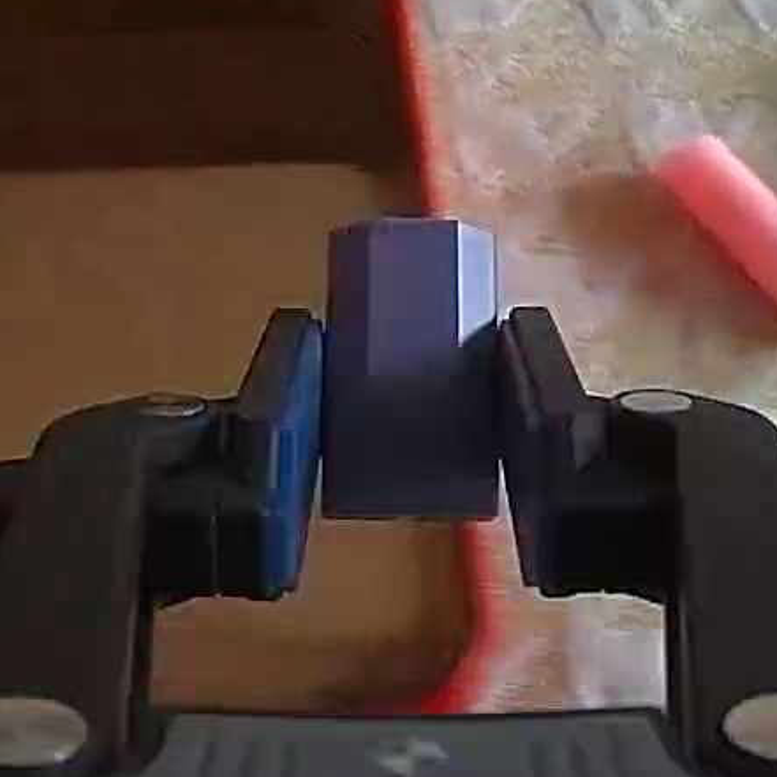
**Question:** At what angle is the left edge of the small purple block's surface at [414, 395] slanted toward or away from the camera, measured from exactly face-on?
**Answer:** 2° toward.

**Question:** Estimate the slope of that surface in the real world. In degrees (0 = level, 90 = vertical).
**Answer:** 29°.

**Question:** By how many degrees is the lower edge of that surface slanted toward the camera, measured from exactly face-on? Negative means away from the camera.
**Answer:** -3

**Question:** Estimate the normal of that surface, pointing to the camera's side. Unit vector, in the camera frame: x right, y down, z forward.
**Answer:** [0.01, 0.05, -1.00]

